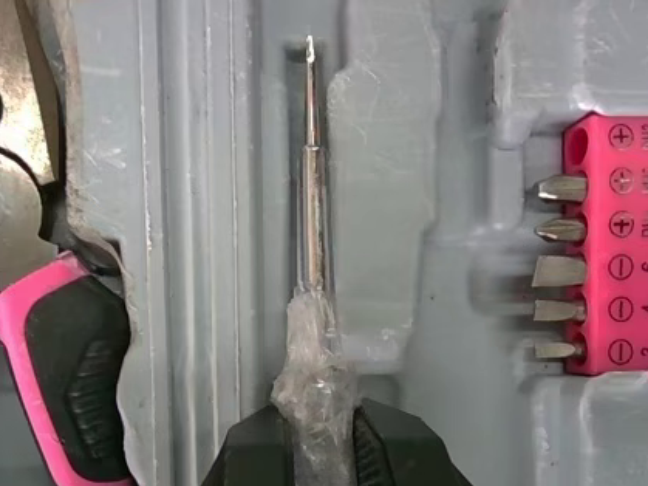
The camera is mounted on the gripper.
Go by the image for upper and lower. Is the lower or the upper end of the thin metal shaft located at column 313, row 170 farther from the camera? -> upper
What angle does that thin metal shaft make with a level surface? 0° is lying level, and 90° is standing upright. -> 3 deg
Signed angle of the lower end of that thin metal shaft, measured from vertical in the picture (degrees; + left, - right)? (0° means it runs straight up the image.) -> 0
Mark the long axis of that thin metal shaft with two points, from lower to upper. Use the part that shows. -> column 313, row 290 and column 313, row 36
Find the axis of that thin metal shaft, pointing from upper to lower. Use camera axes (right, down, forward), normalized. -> [0.01, 0.98, -0.22]
